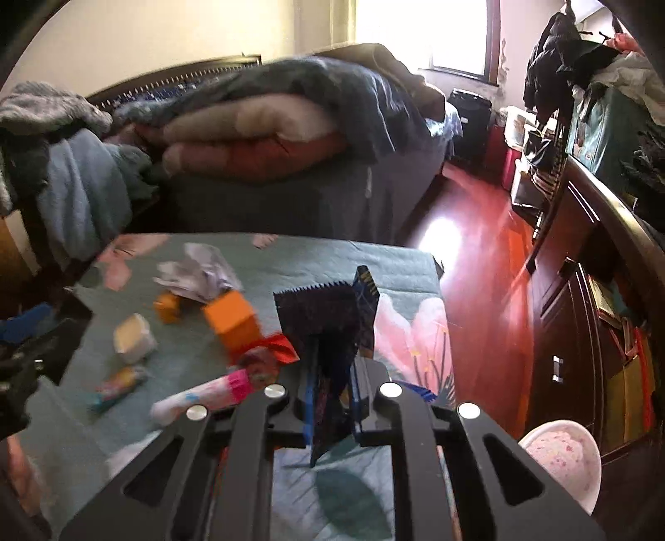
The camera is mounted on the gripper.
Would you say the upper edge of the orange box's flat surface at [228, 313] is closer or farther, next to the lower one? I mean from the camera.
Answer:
Farther.
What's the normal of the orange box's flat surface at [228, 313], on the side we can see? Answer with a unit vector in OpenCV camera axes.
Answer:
x=0.00, y=-0.71, z=-0.70
